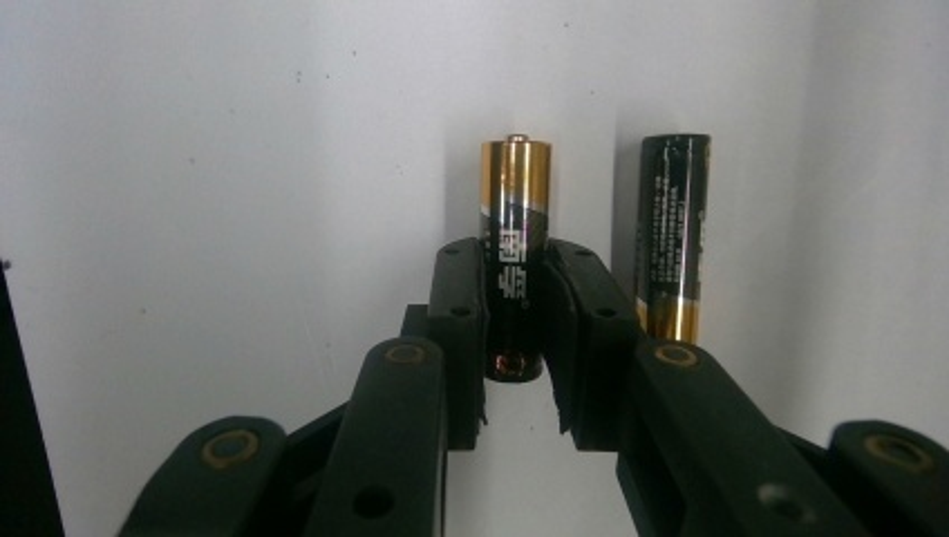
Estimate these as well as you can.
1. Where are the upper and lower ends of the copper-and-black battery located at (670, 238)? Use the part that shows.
(676, 136) and (664, 338)
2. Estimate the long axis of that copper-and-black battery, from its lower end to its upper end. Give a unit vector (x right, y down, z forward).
[0.00, -0.99, -0.17]
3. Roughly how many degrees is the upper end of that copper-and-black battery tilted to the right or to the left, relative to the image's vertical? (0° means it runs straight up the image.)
4 degrees right
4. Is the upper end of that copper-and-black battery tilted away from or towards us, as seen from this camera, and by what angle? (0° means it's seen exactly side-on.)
6 degrees towards
